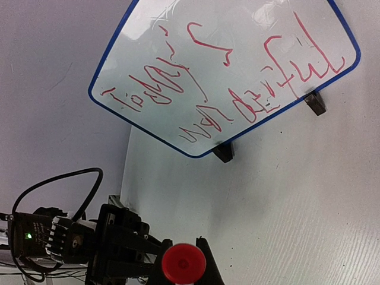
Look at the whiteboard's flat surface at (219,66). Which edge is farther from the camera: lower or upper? Lower
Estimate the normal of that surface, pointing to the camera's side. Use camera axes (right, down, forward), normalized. [-0.17, 0.79, -0.59]
